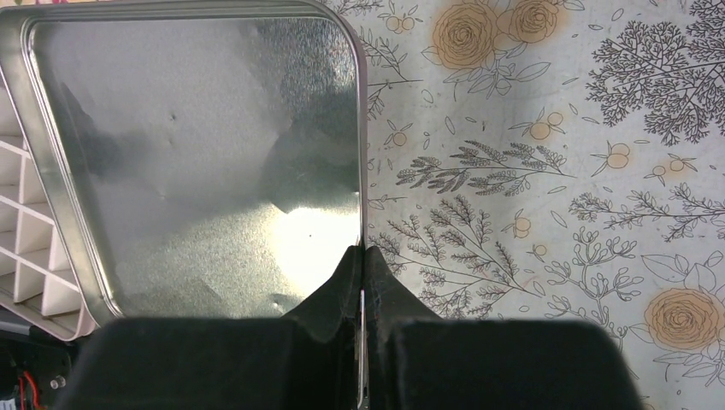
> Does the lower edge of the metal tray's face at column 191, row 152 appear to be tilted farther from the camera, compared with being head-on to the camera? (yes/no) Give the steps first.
Normal (right, down, forward): (-0.26, 0.34, -0.90)
Result: Yes.
